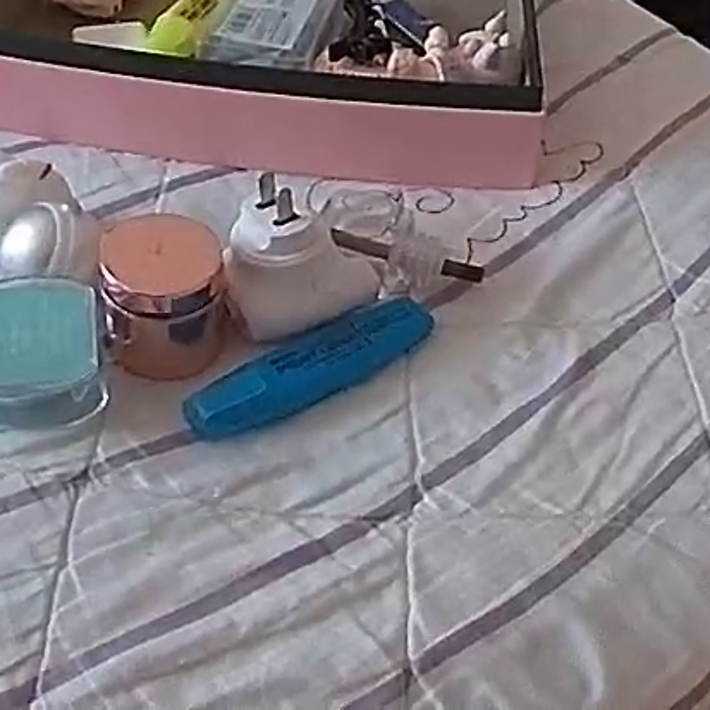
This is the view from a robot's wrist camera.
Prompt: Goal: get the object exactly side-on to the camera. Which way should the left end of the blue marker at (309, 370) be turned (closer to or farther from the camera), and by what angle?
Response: Turn it farther from the camera by 25 degrees

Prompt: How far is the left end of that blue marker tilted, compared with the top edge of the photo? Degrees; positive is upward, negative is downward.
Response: -27

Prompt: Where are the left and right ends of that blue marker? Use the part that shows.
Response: (190, 426) and (426, 308)

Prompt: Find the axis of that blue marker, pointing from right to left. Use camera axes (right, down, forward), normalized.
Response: (-0.77, 0.44, -0.45)

